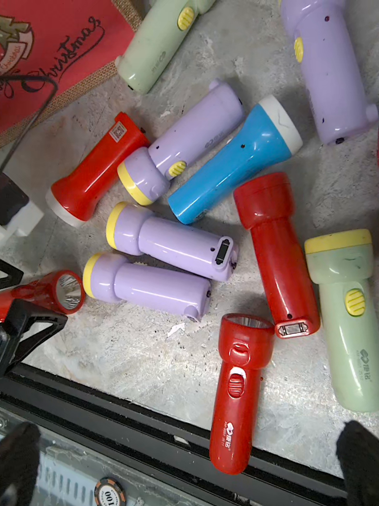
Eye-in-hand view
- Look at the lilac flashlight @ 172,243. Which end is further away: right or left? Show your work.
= Ends: left 107,220; right 236,264
Axis, right to left (right, down, forward): [-0.92, -0.30, 0.27]
Result: Left
